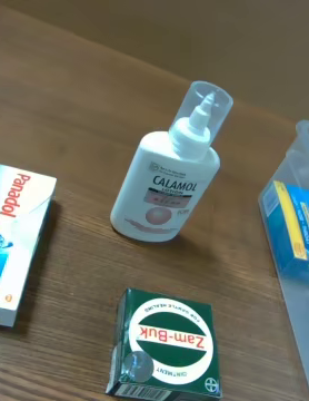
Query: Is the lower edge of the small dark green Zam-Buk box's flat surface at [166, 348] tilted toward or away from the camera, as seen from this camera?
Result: toward
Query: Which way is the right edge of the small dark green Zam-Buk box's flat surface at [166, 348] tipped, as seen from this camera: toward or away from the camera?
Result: away
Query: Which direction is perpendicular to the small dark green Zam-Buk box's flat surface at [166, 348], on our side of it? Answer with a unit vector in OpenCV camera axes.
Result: x=0.29, y=-0.67, z=-0.68
